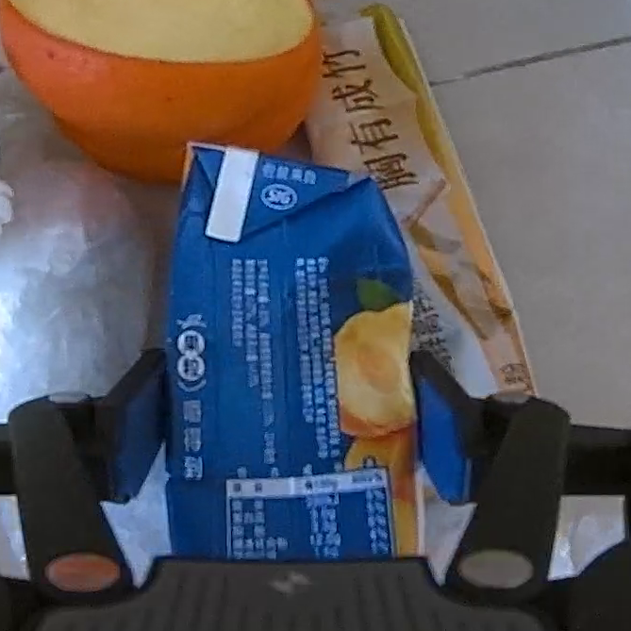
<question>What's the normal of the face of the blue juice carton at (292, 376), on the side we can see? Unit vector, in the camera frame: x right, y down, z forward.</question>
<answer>[0.02, -0.17, -0.99]</answer>
